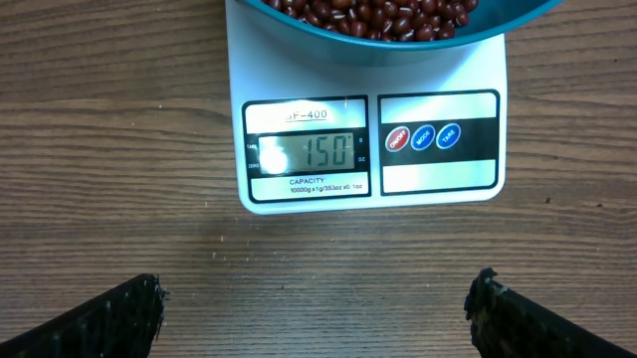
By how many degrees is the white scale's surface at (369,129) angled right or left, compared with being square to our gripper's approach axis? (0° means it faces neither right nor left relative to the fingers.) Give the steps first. Normal (right, down, forward): x=0.03, y=0.11, z=-0.99
Fingers: x=0.01, y=-0.44, z=0.90
Result: 2 degrees right
